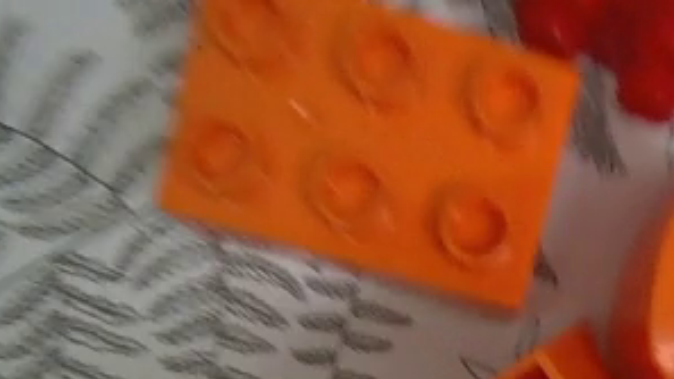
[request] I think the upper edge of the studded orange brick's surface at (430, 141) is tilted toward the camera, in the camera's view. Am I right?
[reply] No.
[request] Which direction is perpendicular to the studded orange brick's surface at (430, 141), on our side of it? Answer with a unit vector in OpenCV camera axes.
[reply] [-0.14, -0.22, -0.97]
